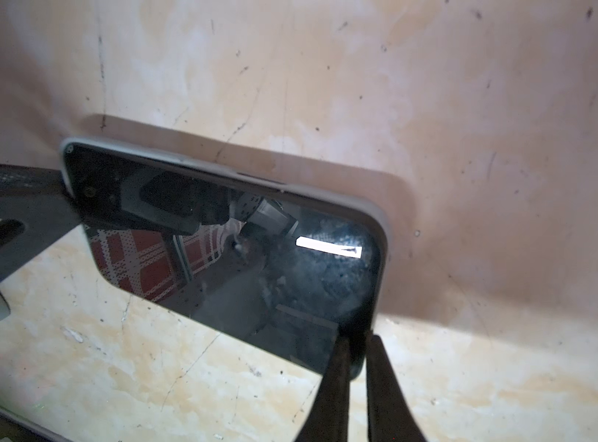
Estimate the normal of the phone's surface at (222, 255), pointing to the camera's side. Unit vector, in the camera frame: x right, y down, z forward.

x=-0.46, y=0.39, z=-0.80

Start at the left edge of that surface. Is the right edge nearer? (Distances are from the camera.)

Yes.

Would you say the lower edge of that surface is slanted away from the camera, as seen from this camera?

Yes.

